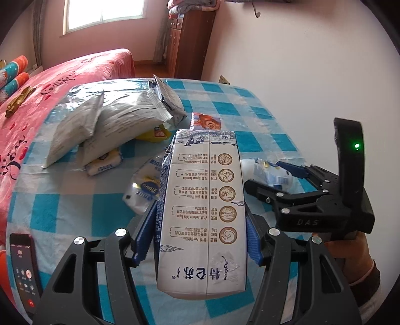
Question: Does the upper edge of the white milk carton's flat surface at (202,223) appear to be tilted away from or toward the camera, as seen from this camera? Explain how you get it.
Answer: Normal (right, down, forward): (0.05, -0.55, -0.83)
Result: away from the camera

